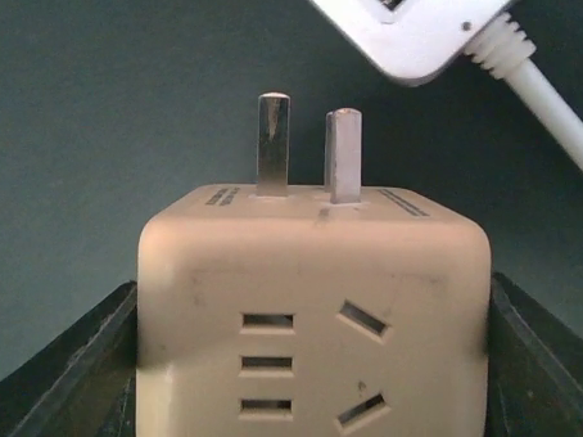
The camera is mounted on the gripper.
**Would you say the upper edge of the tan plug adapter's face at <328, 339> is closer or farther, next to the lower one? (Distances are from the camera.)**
closer

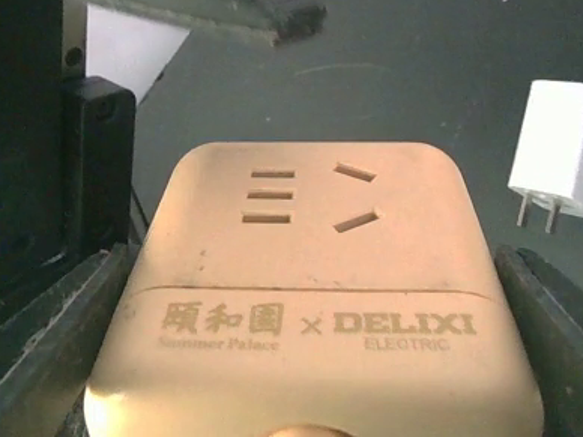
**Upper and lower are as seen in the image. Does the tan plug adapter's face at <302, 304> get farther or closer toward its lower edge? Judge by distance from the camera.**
closer

